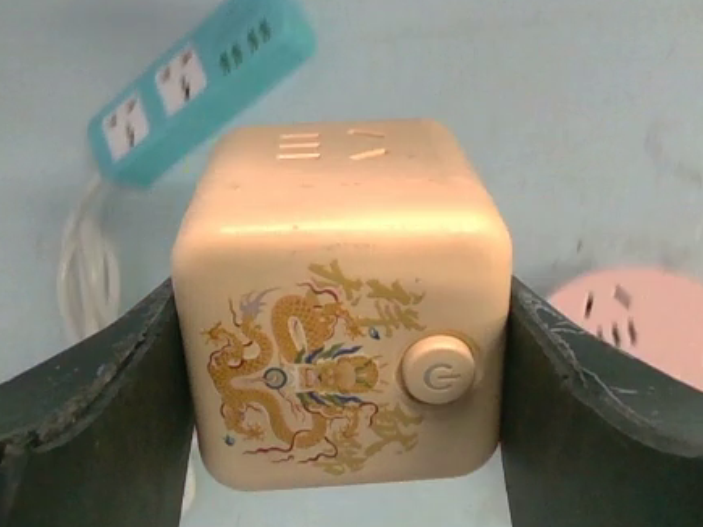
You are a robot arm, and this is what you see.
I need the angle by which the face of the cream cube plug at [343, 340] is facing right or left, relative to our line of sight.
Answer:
Right by 2°
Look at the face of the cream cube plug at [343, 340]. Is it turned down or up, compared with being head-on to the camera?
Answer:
Down
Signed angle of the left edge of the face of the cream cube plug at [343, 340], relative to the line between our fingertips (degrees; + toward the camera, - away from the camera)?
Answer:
3
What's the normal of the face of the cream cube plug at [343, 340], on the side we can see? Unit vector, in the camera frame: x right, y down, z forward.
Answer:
[0.04, 0.35, -0.93]
